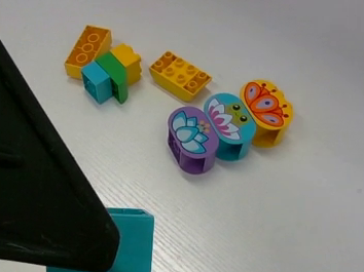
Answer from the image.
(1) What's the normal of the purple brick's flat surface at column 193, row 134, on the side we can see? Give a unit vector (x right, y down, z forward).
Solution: x=0.03, y=-0.58, z=-0.82
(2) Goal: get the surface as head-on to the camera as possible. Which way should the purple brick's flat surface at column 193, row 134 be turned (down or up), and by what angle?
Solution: Turn it down by 35°
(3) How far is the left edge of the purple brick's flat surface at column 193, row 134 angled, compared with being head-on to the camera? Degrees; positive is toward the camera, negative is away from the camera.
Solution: 4
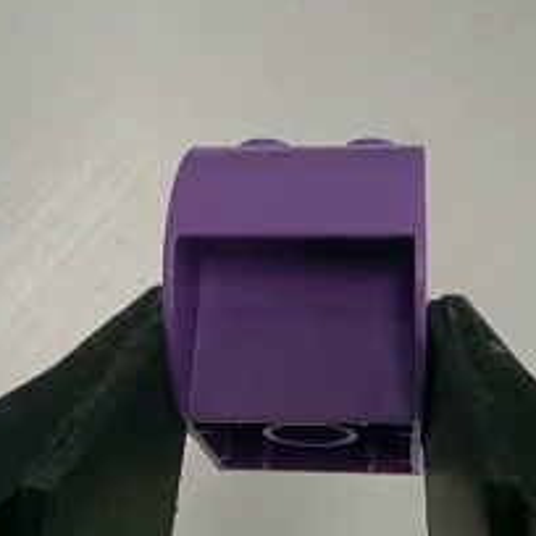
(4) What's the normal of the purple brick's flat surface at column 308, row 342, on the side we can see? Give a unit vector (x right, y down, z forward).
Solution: x=-0.18, y=-0.04, z=-0.98
